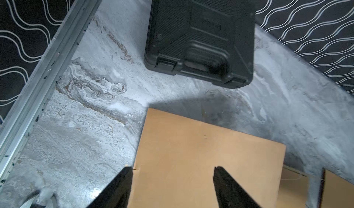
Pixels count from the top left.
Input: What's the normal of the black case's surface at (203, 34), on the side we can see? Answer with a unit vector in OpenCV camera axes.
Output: [0.30, -0.10, -0.95]
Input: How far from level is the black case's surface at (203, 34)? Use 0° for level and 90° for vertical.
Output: 0 degrees
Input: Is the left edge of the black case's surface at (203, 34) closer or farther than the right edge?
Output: Closer
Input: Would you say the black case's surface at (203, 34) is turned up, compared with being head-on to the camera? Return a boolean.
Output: True
